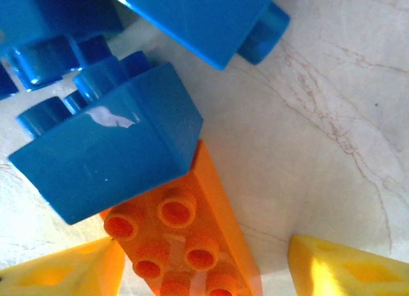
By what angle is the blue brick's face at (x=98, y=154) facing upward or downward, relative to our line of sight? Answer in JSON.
{"direction": "down", "degrees": 28}
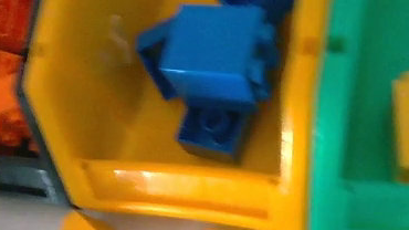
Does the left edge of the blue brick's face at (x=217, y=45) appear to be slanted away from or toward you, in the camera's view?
Away
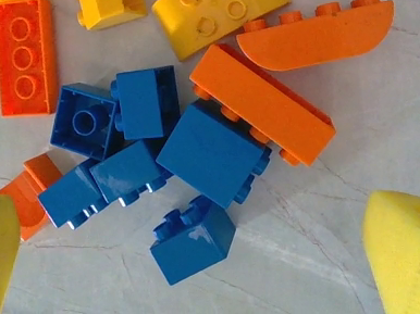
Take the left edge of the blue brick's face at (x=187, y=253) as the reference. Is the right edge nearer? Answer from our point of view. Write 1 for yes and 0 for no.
1
